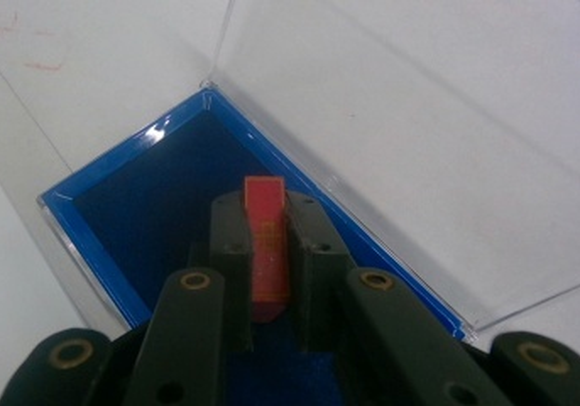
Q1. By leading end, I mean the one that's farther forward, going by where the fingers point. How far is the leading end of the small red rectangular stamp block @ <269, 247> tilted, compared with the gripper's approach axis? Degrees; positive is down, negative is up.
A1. -46

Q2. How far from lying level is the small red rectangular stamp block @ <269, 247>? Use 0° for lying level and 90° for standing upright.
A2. 2 degrees

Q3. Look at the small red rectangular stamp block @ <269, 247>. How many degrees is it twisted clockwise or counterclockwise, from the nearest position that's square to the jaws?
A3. Counterclockwise by 1 degree

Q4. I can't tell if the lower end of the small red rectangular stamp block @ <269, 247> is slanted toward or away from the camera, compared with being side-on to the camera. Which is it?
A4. Toward

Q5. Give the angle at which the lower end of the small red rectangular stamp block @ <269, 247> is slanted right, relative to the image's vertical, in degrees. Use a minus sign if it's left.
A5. 3

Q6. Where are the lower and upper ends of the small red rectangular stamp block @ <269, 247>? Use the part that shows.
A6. <273, 322> and <264, 175>

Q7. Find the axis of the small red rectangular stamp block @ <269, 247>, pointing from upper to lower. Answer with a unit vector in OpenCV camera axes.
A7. x=0.08, y=0.90, z=-0.44

